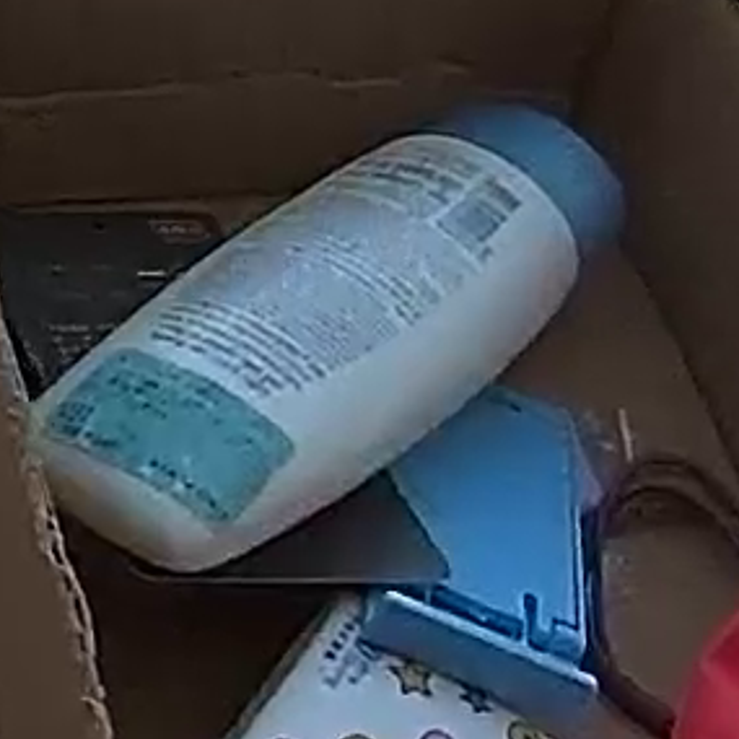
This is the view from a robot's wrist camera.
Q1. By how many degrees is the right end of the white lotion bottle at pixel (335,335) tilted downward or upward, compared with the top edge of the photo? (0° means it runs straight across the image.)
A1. 36° upward

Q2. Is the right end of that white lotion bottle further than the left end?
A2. yes

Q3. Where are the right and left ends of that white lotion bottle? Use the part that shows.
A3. (592,142) and (67,521)

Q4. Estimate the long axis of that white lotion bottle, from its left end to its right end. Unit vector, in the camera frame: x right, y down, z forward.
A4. x=0.57, y=-0.40, z=0.72

